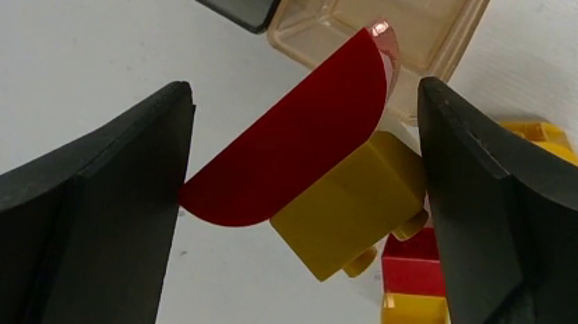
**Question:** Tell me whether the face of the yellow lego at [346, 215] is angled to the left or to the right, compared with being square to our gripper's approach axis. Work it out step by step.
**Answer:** Normal (right, down, forward): [-0.19, 0.38, -0.91]
Fingers: [0.03, -0.90, 0.43]
Result: Left.

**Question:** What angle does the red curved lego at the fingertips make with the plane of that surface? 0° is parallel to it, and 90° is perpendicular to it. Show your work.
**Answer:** Ends: left [200, 229]; right [401, 41]
Axis, right to left (right, down, forward): [-0.68, 0.61, 0.40]
Other normal: [-0.19, 0.38, -0.91]
Result: 0 deg.

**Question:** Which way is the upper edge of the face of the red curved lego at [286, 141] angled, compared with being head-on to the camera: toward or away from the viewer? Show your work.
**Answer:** Normal (right, down, forward): [-0.22, 0.35, -0.91]
Result: Toward.

